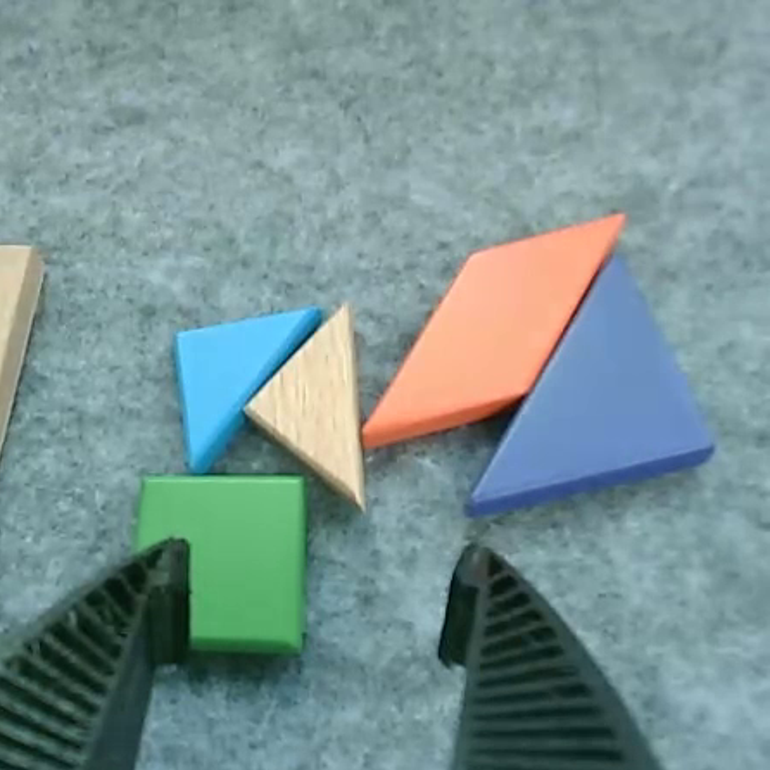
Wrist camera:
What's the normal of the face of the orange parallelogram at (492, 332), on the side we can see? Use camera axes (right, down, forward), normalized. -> x=-0.03, y=-0.43, z=-0.90
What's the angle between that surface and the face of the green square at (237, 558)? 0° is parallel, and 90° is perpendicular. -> 2 degrees
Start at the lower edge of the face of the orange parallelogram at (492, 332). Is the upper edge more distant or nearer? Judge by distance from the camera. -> more distant
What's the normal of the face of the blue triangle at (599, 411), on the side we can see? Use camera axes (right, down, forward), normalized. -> x=-0.05, y=-0.44, z=-0.90
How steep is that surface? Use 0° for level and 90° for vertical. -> 2 degrees
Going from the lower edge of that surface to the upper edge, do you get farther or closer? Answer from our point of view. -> farther
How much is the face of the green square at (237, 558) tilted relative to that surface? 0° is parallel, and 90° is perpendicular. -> 3 degrees
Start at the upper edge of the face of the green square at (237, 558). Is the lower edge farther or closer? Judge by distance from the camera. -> closer
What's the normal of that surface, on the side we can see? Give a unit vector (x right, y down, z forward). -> x=0.00, y=-0.45, z=-0.89
